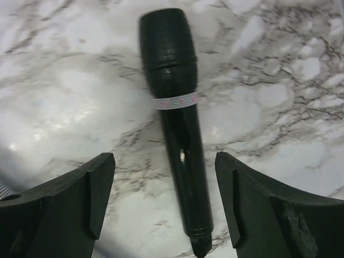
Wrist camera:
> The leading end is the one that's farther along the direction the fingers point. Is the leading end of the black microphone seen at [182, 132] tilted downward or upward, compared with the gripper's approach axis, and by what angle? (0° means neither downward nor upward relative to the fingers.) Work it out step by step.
Ends: upper [160, 9]; lower [204, 257]
Axis, lower to upper (right, down, forward): (-0.18, -0.94, -0.28)
Fingers: (0.00, -0.76, 0.65)
Result: 57 deg up.
